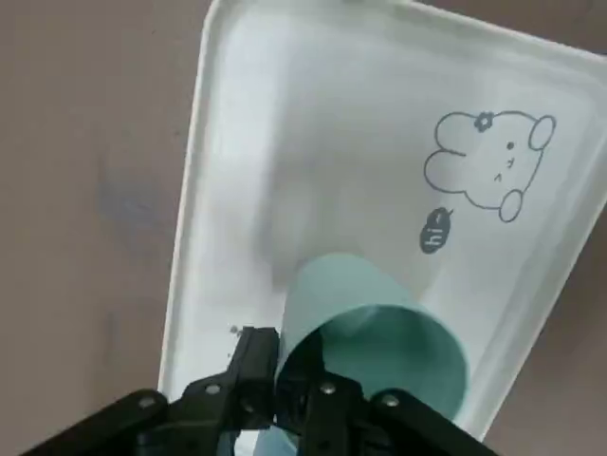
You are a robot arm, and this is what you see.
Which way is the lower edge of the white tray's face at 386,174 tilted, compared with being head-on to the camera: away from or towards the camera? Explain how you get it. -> Normal (right, down, forward): x=0.03, y=0.32, z=-0.95
Result: Away from the camera.
